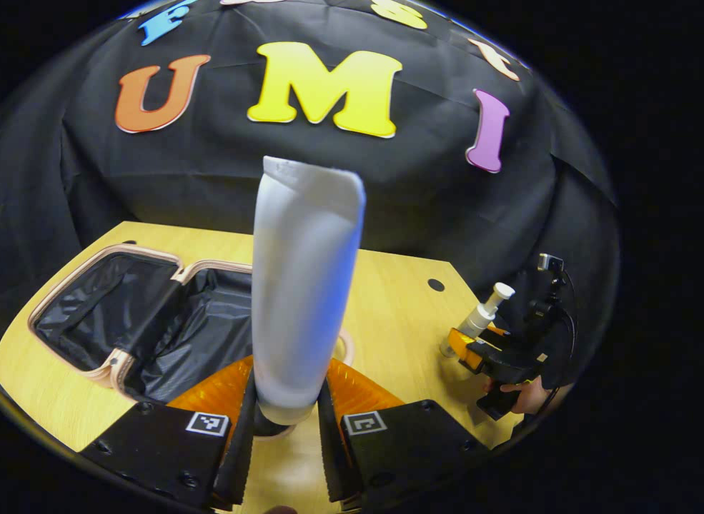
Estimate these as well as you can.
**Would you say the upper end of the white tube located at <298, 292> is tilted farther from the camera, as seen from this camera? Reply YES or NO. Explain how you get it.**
Ends: upper <311, 159>; lower <281, 424>
Axis, lower to upper (right, down, forward): (0.16, -0.95, -0.28)
Result: NO

